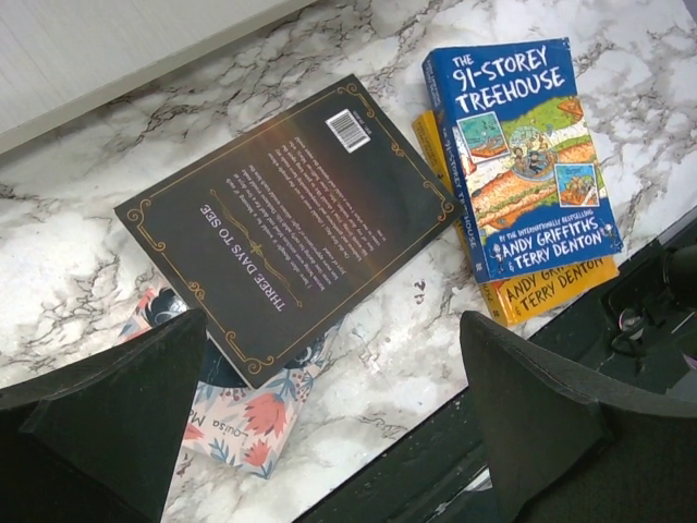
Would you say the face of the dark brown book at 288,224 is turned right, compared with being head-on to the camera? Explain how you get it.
Normal (right, down, forward): x=0.31, y=-0.20, z=-0.93
Result: yep
